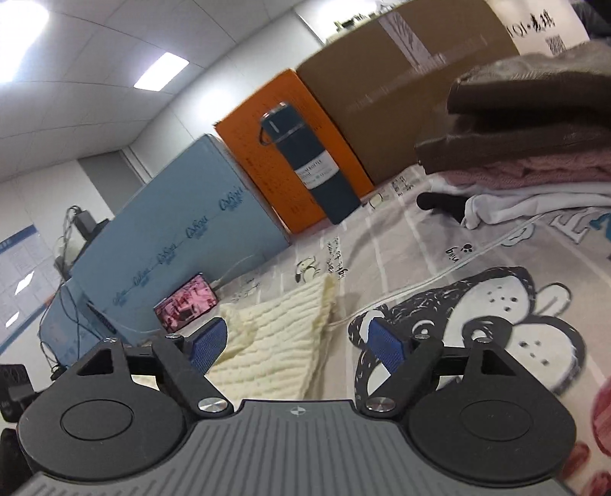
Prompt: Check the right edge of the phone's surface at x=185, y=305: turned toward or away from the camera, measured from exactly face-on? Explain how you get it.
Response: Normal (right, down, forward): x=-0.16, y=0.05, z=-0.99
Result: Toward.

